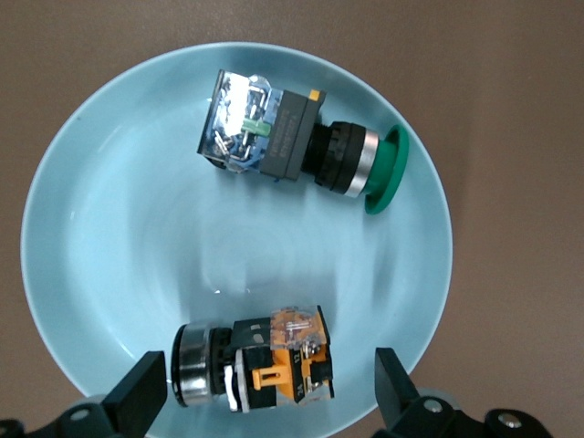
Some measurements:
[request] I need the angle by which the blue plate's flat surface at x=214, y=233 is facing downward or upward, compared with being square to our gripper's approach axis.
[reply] 5° down
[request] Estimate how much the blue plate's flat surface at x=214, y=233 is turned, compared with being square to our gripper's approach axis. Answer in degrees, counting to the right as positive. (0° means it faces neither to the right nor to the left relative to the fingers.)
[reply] 4
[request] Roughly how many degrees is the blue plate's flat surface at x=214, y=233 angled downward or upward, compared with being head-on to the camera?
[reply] 12° down
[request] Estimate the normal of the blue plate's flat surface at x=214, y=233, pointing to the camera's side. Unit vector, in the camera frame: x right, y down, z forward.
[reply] (0.07, 0.16, -0.98)
